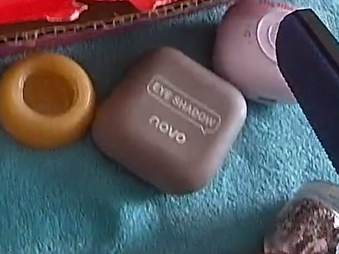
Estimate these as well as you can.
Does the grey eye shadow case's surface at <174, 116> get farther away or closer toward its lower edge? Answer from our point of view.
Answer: closer
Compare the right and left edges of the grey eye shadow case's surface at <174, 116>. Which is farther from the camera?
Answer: right
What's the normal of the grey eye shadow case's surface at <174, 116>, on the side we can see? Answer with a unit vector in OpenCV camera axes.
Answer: [0.31, -0.27, -0.91]
